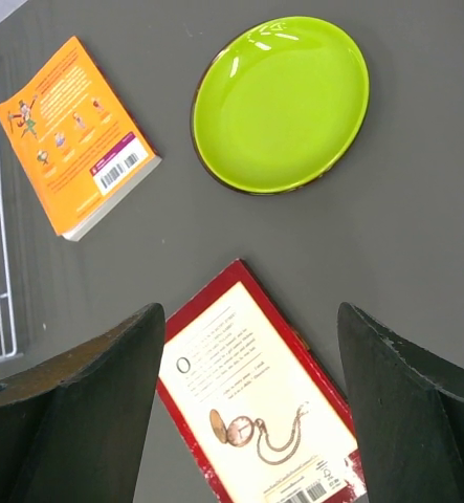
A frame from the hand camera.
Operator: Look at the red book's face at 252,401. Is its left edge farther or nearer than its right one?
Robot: Farther
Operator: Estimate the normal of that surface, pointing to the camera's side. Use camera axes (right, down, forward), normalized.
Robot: (-0.40, -0.14, -0.91)
